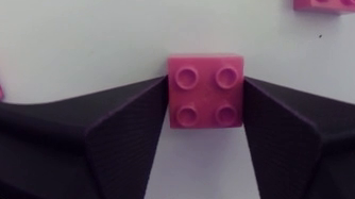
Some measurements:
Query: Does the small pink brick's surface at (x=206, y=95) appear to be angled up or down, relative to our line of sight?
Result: down
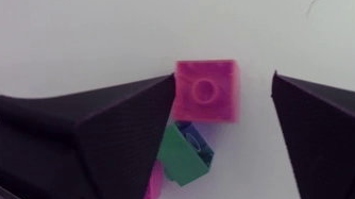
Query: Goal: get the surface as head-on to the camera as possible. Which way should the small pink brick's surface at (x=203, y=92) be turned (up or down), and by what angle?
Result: turn it 1 deg up
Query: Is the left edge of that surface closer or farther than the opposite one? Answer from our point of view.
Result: farther
